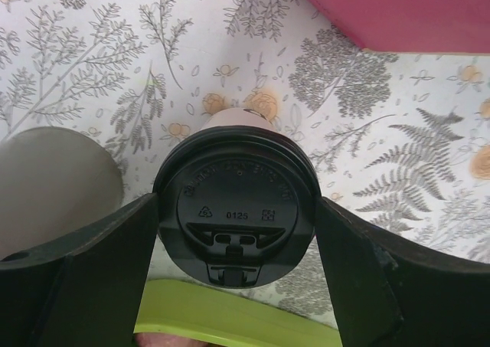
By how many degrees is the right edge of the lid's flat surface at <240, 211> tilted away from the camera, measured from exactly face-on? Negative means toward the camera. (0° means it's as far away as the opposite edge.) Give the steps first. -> Normal (right, down, forward): x=0.02, y=0.41, z=-0.91
Result: 0
